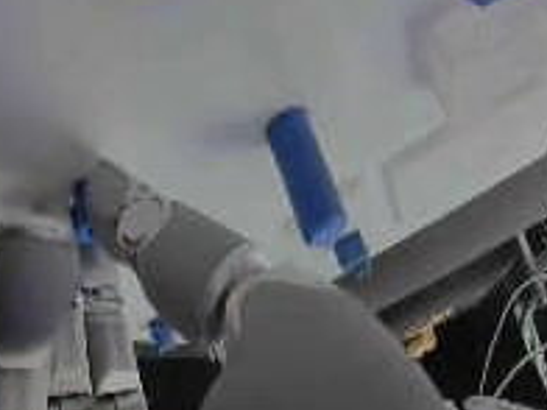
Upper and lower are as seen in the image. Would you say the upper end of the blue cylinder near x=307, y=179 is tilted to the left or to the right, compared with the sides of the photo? Left
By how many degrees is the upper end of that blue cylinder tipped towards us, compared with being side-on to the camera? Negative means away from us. -27
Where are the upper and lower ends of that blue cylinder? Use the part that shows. x=280, y=113 and x=331, y=246
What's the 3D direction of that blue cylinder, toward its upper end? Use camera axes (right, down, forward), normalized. [-0.35, -0.83, 0.43]
